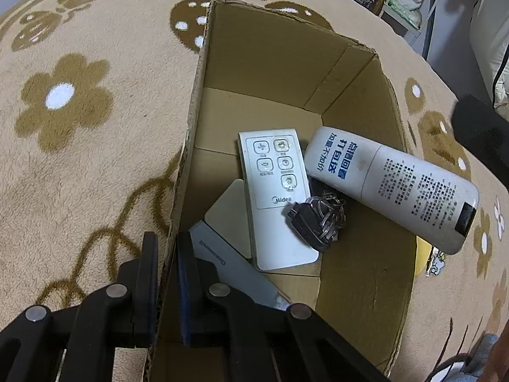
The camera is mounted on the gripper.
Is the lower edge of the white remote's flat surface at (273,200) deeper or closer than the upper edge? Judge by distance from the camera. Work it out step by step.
Normal (right, down, forward): (0.17, -0.30, -0.94)
Result: closer
